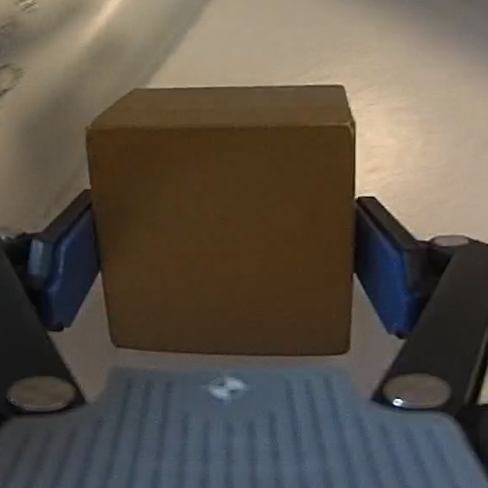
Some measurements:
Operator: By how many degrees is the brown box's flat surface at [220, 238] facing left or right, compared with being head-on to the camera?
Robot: 6° left
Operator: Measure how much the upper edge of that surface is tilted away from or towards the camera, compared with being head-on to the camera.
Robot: 28° towards
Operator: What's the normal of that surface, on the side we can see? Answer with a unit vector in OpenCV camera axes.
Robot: (-0.06, 0.48, -0.87)
